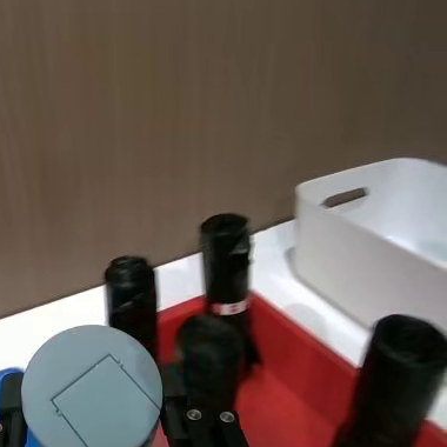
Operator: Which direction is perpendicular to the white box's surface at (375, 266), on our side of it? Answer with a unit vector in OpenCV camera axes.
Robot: (-0.82, 0.30, -0.49)
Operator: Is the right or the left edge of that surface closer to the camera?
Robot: Right.
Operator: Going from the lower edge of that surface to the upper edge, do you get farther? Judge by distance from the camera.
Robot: No.
